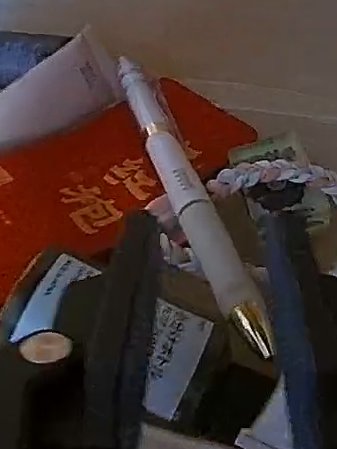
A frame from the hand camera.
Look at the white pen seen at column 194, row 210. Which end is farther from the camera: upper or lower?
The upper end.
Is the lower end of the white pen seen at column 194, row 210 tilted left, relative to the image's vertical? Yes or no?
No.
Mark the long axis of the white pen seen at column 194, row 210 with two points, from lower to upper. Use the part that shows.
column 269, row 359 and column 122, row 58
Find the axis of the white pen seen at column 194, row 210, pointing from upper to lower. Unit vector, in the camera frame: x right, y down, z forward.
[0.29, 0.68, -0.68]
